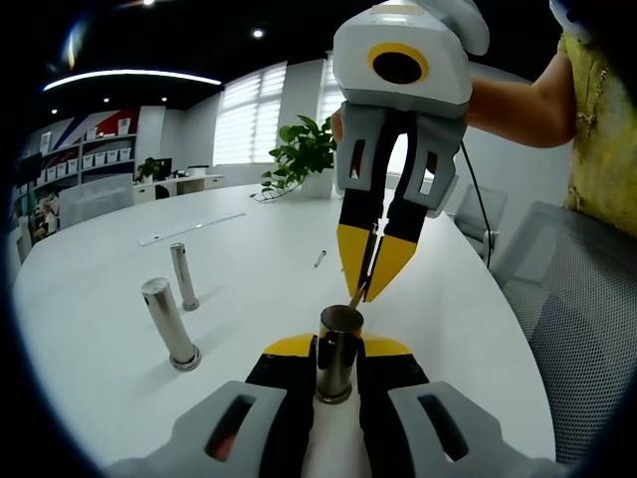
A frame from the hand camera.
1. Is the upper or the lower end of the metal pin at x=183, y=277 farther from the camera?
lower
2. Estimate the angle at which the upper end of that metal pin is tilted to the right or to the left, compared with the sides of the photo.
left by 13°
